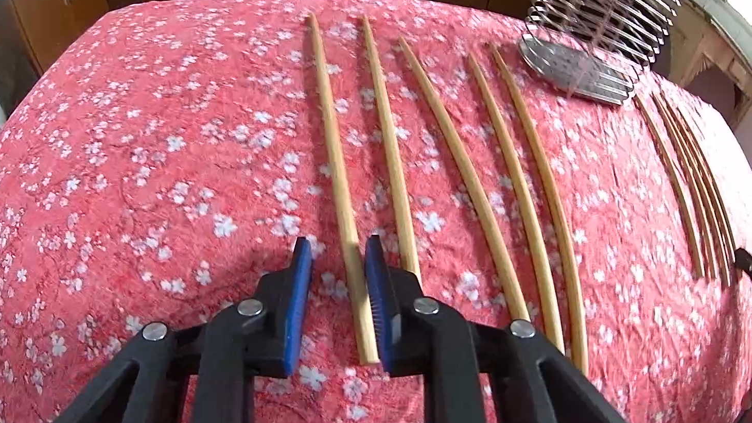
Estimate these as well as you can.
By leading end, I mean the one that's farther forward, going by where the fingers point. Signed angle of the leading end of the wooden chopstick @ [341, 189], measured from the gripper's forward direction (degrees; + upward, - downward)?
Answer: 37
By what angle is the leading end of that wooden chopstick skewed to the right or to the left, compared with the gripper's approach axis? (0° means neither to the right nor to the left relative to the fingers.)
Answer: Left by 9 degrees.
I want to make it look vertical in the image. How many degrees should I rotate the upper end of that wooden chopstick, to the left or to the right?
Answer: Turn it right by 9 degrees.
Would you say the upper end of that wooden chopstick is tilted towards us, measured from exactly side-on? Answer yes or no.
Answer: No.
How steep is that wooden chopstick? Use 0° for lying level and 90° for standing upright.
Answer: 0 degrees.
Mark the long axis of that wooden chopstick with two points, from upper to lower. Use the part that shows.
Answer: [313, 13] and [369, 364]
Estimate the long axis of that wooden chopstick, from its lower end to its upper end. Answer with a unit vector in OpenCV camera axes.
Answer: (-0.19, -0.86, 0.47)
